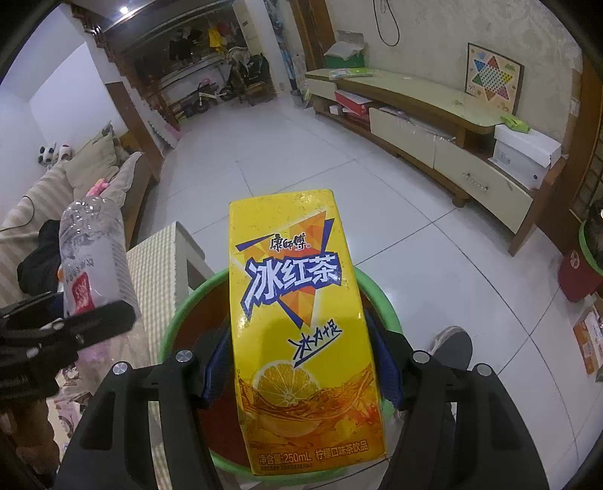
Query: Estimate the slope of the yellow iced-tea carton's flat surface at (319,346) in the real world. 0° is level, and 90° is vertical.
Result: 20°
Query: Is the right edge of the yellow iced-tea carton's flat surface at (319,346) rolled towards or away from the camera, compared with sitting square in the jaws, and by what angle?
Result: 1° away
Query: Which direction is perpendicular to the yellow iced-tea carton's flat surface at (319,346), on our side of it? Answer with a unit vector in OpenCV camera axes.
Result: x=0.03, y=-0.45, z=-0.89
